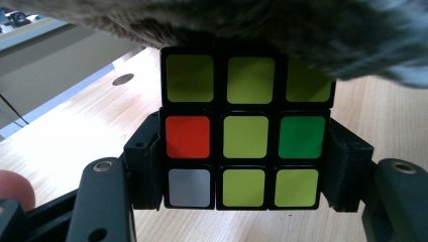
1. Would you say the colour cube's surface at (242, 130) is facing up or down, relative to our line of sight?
Down.
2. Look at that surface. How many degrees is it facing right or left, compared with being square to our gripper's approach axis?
2 degrees left.
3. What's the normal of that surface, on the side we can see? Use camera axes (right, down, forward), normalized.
x=-0.03, y=0.18, z=-0.98
